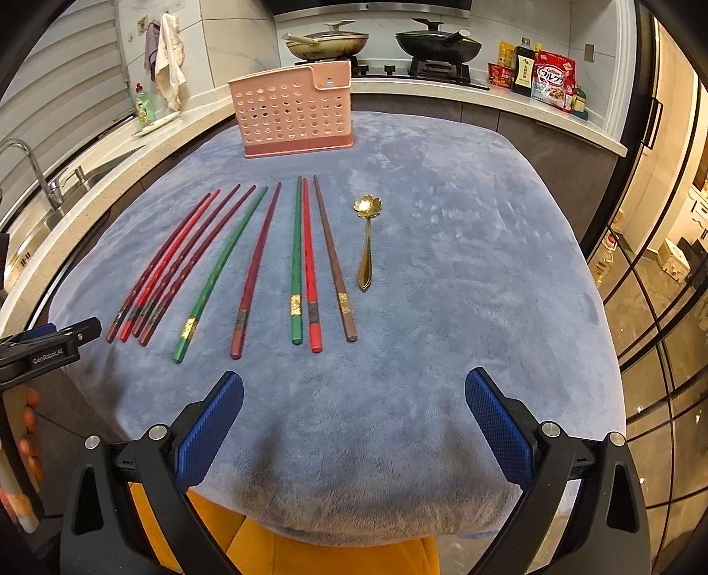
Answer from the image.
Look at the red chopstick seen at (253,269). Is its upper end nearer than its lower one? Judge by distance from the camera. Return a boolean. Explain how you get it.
Ends: upper (280,182); lower (234,359)
Axis, lower to upper (right, down, forward): (-0.05, -0.76, 0.64)
Result: false
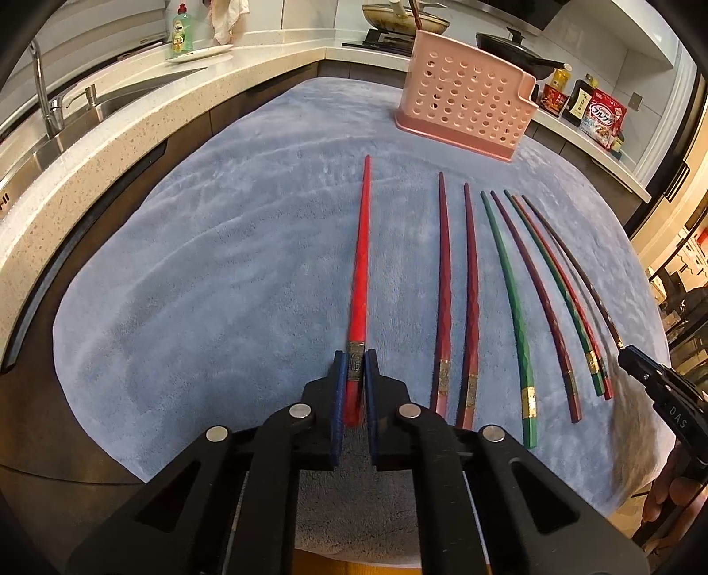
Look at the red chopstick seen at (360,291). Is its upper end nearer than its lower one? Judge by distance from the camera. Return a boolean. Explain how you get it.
Ends: upper (367,155); lower (351,427)
Axis, lower to upper (right, down, forward): (0.06, -0.82, 0.57)
Result: false
